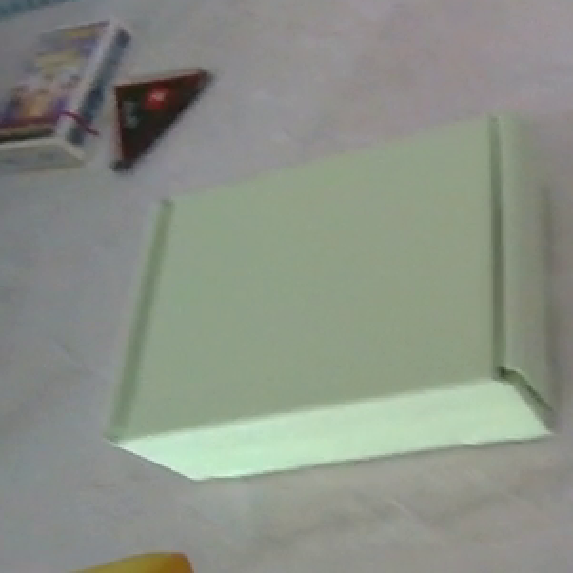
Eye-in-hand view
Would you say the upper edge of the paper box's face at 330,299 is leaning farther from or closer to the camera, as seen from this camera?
Farther.
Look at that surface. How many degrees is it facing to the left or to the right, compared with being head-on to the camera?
Left by 35°.
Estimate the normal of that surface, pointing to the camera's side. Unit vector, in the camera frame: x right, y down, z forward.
(-0.56, -0.44, -0.70)
